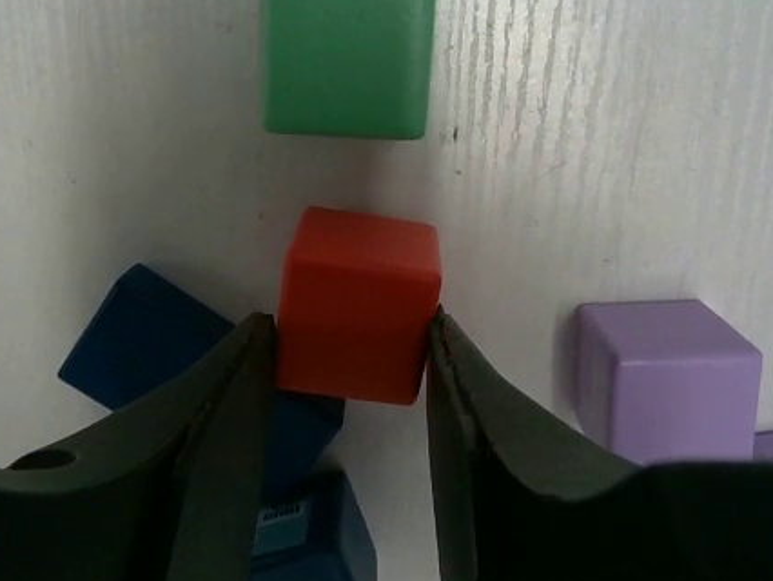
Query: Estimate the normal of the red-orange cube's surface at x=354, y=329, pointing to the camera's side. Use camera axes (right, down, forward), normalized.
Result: (-0.02, 0.38, -0.93)
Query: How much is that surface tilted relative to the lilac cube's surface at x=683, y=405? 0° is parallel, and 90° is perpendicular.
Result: 5°
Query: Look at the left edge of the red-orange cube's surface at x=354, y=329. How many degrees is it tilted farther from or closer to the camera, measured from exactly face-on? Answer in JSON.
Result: {"direction": "farther", "degrees": 4}
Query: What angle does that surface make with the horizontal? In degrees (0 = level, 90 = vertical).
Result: 3°
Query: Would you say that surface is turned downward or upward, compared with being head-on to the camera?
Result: down
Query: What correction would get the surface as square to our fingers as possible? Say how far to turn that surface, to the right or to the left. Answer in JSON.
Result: {"turn": "right", "degrees": 2}
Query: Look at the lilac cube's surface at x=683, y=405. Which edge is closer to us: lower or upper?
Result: upper
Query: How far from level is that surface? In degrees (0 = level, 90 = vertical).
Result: 3°
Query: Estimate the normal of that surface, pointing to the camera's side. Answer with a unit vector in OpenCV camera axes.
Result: (-0.02, 0.29, -0.96)
